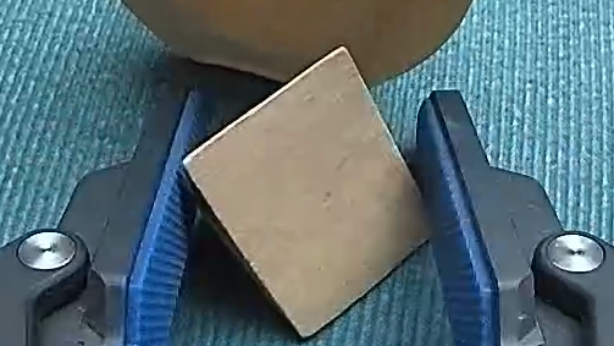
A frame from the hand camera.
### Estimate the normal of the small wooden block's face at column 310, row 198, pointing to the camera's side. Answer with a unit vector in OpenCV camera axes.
(0.43, 0.26, -0.87)

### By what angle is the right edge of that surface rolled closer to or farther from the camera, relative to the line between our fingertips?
24 degrees farther

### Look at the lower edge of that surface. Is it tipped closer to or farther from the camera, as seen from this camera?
farther

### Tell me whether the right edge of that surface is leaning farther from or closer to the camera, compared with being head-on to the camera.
farther

